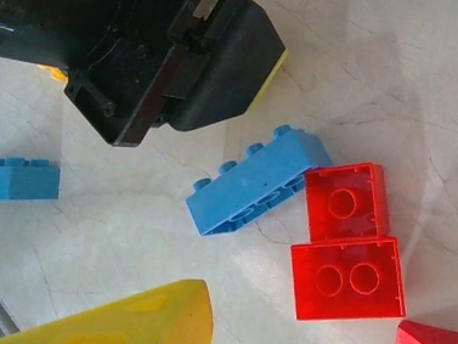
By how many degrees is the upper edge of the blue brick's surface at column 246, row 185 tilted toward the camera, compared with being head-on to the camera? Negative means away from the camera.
-2
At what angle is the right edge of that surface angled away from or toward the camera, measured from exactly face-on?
toward by 30°
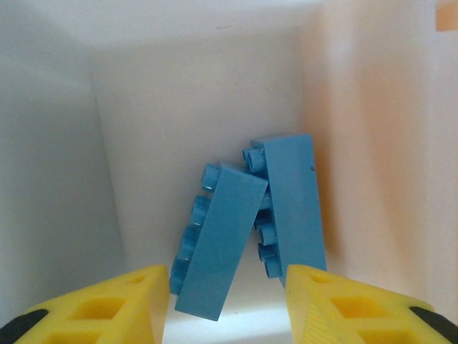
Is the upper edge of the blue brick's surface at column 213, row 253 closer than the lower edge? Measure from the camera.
yep
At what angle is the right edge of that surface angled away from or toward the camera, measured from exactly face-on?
0°
